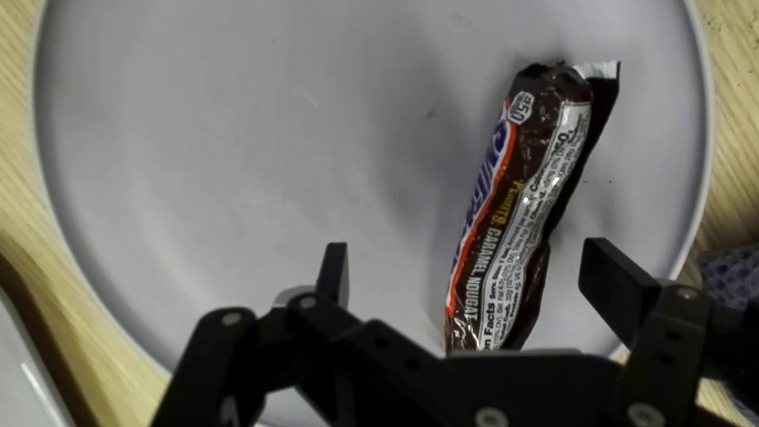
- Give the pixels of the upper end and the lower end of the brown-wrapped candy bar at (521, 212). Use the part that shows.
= (574, 53) and (471, 362)
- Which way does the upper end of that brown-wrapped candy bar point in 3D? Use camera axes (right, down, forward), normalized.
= [0.19, -0.91, -0.36]
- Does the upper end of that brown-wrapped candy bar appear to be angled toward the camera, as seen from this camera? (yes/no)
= yes
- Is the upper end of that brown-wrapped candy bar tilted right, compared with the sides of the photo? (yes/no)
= yes
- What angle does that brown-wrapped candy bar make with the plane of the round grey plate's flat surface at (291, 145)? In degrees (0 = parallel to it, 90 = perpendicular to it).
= 1 deg
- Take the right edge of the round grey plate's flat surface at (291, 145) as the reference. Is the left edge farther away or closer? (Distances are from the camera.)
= farther away
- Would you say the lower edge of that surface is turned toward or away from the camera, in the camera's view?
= away from the camera
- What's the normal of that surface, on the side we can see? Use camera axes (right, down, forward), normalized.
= [-0.12, 0.33, -0.94]
